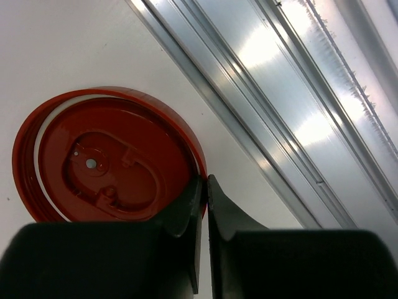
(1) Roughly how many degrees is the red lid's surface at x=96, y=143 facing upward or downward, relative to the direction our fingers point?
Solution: upward by 29°
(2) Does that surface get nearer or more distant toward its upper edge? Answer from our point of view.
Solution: nearer
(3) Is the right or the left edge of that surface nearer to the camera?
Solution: the right edge
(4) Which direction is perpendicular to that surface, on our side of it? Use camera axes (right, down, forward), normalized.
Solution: [-0.10, 0.35, -0.93]
